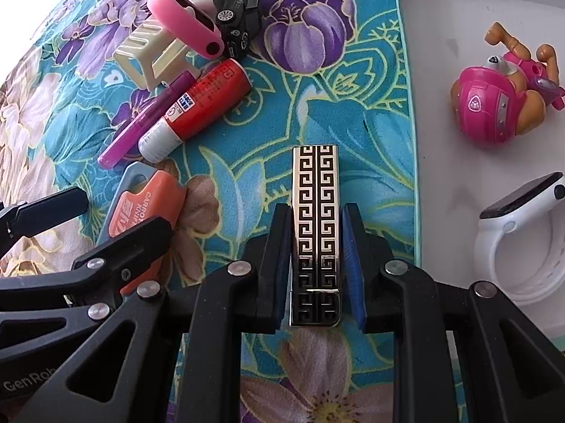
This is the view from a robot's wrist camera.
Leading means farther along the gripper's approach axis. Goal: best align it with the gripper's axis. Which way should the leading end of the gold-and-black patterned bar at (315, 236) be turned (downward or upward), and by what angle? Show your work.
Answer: Ends: upper (315, 145); lower (314, 326)
Axis, lower to upper (right, down, forward): [0.04, -0.98, 0.21]
Fingers: [0.09, -0.49, 0.87]
Result: Turn it down by 48°.
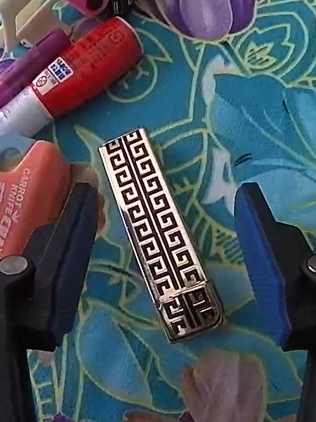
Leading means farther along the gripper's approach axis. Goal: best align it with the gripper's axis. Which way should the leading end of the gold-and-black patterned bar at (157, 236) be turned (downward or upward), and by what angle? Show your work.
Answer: Ends: upper (116, 136); lower (200, 333)
Axis, lower to upper (right, down, forward): [-0.37, -0.88, 0.29]
Fingers: [0.01, -0.53, 0.85]
Result: Turn it down by 40°.
